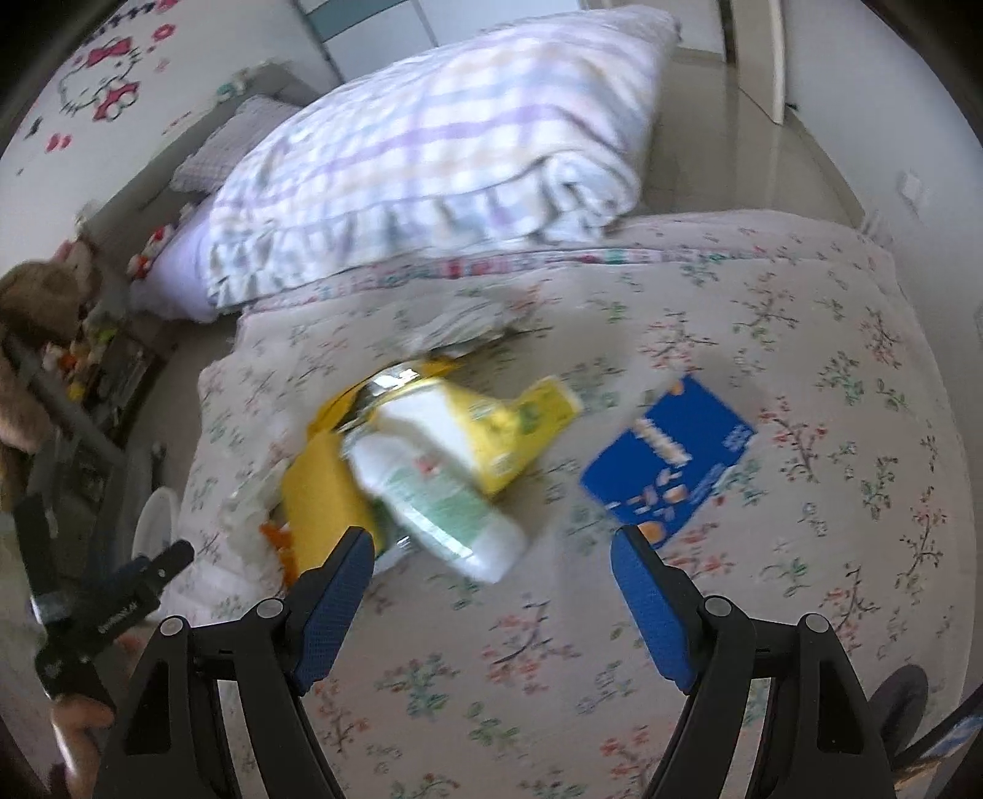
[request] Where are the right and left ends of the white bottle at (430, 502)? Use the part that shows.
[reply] (511, 568) and (352, 432)
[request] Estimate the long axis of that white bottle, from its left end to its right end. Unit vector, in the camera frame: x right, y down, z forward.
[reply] [0.78, 0.58, -0.24]
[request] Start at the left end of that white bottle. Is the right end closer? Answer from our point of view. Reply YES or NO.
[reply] YES
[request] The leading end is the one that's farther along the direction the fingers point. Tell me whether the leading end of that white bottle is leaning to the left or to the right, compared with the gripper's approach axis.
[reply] left
